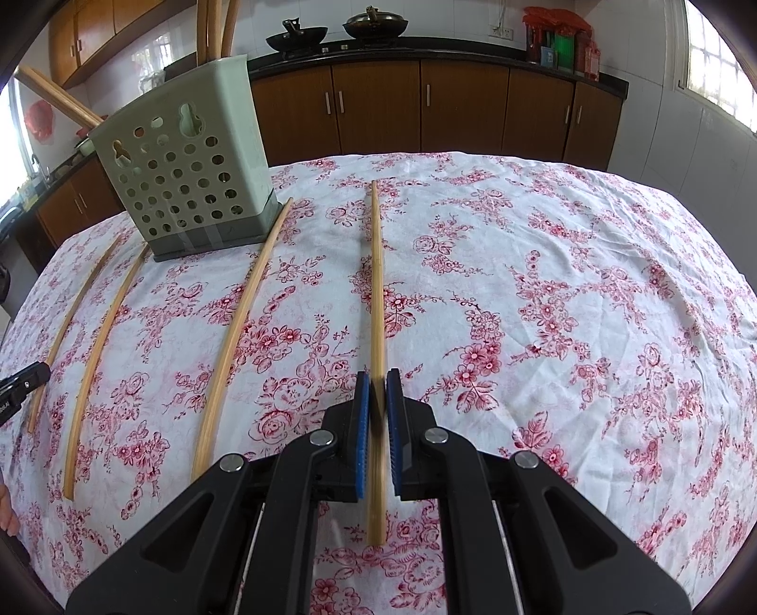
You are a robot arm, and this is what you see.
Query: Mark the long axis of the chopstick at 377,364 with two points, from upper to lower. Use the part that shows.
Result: 377,180 and 378,545
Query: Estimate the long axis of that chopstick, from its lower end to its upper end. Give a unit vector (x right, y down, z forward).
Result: x=0.00, y=-0.75, z=0.66
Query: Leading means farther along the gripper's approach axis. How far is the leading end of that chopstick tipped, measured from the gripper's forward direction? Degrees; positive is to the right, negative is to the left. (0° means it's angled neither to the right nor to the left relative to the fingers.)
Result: 0
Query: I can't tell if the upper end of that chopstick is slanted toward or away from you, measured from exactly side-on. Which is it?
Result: away
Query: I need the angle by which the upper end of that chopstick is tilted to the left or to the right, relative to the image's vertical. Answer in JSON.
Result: {"direction": "none", "degrees": 0}
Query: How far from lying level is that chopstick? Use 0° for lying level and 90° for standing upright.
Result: 1°
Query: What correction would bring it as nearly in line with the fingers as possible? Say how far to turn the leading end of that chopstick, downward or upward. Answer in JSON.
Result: {"turn": "down", "degrees": 34}
